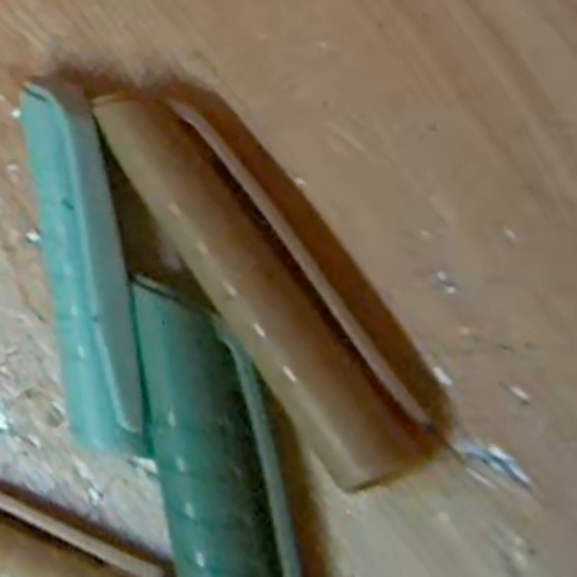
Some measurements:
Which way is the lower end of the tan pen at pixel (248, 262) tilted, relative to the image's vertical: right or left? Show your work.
Ends: lower (399, 474); upper (123, 84)
Result: Right.
